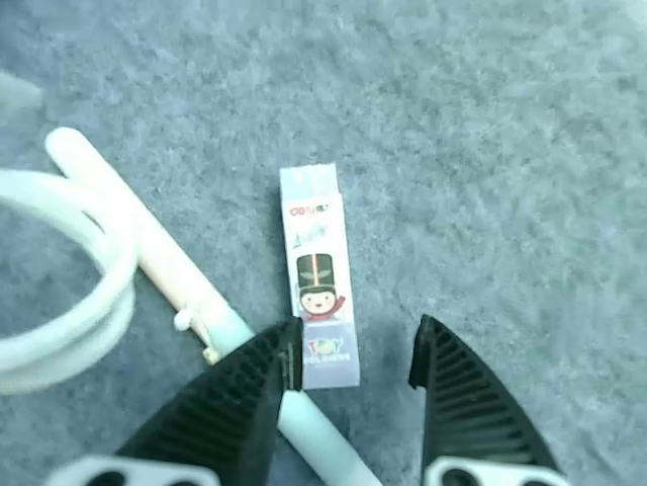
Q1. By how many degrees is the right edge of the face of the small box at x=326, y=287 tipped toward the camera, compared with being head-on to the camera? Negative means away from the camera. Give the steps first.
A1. Normal (right, down, forward): x=-0.06, y=0.01, z=-1.00
Result: 3

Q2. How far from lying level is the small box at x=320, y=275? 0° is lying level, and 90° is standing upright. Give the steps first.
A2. Ends: lower x=337, y=388; upper x=303, y=165
Axis, upper to lower (right, down, forward): x=0.15, y=0.99, z=-0.01
Up: x=-0.07, y=-0.04, z=-1.00
Result: 2°

